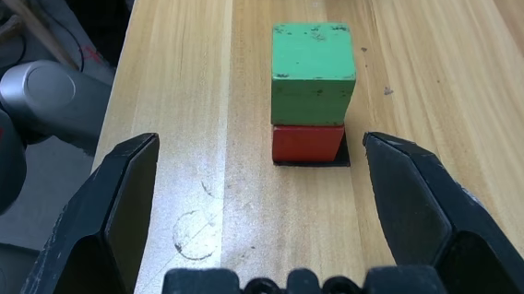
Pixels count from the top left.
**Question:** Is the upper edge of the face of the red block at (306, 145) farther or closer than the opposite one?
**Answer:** Closer

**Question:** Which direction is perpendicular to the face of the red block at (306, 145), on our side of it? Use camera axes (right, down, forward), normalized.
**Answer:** [-0.01, 0.85, -0.53]

